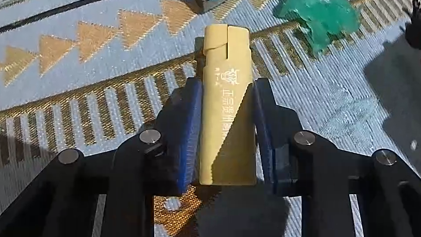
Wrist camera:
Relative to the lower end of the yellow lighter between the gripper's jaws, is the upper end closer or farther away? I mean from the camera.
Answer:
Farther away
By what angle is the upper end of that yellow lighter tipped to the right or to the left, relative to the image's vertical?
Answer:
1° to the right
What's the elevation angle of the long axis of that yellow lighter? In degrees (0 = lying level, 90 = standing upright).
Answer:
4°
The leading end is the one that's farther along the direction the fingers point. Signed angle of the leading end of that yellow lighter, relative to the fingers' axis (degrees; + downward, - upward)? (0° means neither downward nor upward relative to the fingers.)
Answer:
-41
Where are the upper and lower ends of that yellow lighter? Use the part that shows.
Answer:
(x=228, y=24) and (x=225, y=186)
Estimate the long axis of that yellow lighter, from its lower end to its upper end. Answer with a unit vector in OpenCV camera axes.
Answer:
[0.04, -0.98, 0.21]
